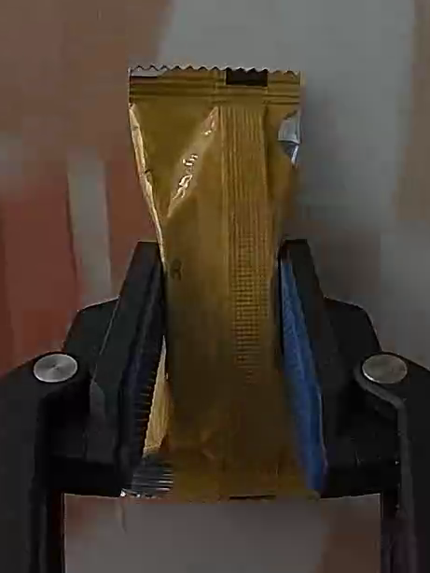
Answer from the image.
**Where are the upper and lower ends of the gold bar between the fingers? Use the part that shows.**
(206, 66) and (232, 502)

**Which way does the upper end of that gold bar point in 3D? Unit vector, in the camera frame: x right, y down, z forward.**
[-0.06, -1.00, 0.07]

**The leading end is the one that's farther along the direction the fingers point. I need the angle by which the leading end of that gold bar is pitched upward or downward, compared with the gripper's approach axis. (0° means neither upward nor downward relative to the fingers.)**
54 degrees upward

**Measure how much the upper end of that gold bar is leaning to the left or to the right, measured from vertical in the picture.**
3 degrees to the left

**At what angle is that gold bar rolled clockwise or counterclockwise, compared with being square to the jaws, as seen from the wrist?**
4 degrees counterclockwise

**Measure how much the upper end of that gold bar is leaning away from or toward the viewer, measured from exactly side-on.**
5 degrees away from the viewer

